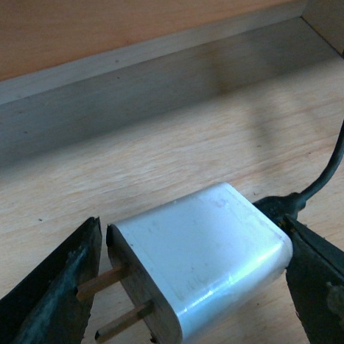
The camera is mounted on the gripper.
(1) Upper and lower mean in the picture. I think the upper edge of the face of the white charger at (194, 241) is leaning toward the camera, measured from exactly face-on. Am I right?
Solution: No
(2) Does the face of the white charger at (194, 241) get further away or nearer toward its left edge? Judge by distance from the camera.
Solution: Nearer
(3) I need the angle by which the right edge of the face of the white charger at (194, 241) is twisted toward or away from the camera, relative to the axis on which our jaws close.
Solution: 4° away
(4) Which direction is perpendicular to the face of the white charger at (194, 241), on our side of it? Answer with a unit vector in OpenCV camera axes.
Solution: x=0.13, y=-0.76, z=-0.64
